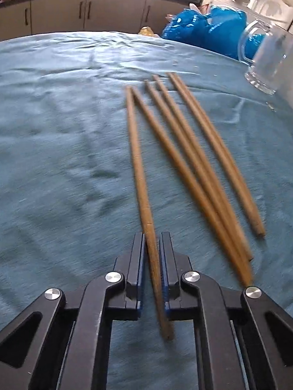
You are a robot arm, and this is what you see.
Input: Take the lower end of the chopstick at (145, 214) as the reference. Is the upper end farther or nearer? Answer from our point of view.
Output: Farther
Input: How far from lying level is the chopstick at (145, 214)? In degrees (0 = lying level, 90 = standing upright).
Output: 0°
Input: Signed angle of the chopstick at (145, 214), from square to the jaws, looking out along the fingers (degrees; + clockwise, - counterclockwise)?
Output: -12
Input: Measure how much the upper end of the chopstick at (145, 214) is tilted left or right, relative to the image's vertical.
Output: 9° left
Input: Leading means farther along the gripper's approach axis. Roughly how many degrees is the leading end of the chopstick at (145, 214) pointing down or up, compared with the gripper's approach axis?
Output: 46° up
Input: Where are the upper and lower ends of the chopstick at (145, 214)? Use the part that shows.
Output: (127, 87) and (167, 340)
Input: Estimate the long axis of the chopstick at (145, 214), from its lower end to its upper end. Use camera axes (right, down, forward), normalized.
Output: [-0.14, -0.89, 0.44]
